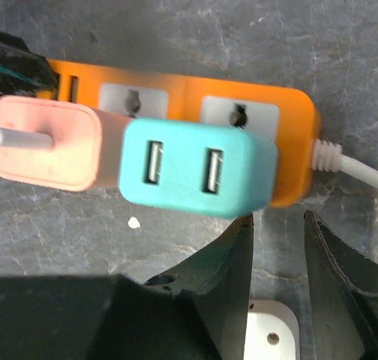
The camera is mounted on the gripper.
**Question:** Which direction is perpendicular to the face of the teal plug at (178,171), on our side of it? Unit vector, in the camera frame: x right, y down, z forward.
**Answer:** [-0.40, -0.02, -0.92]

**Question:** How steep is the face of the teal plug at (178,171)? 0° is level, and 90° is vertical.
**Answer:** 4°

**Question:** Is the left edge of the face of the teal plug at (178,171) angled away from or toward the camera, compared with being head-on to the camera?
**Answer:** away

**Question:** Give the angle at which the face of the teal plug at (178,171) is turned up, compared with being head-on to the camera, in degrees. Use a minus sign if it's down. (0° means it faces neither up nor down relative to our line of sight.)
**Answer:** 3

